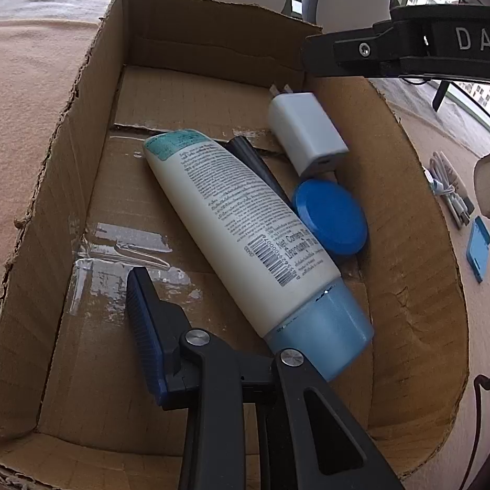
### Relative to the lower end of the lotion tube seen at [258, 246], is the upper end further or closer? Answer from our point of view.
further

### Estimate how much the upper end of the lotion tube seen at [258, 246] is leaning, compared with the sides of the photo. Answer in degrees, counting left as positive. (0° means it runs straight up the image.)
38

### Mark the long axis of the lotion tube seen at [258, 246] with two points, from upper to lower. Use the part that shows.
[157, 130] and [343, 370]

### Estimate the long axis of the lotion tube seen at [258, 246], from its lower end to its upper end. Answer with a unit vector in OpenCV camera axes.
[-0.59, -0.73, 0.34]

